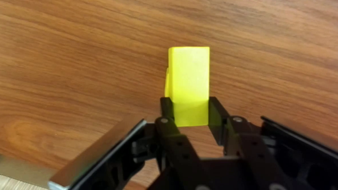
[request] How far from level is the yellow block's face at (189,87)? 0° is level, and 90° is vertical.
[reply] 10 deg
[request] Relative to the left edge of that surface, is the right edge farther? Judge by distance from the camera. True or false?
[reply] True
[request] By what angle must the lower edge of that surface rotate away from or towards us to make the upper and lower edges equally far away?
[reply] Turn it towards us by 8 deg
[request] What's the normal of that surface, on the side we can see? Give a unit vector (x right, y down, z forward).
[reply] (0.12, 0.17, -0.98)
